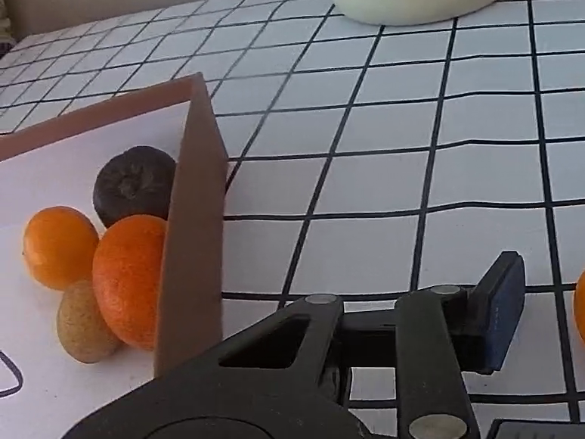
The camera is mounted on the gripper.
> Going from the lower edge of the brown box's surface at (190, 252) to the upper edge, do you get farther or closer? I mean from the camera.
Farther.
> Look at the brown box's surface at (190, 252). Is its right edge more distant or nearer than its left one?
More distant.
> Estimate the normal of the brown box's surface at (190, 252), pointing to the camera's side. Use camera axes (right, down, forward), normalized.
x=0.97, y=-0.22, z=-0.12
